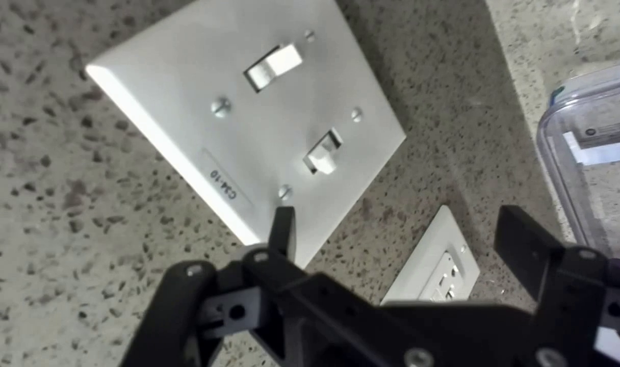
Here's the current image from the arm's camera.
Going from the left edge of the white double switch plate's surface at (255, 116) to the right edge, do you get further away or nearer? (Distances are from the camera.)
further away
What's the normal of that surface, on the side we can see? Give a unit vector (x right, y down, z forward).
(0.62, 0.00, -0.78)
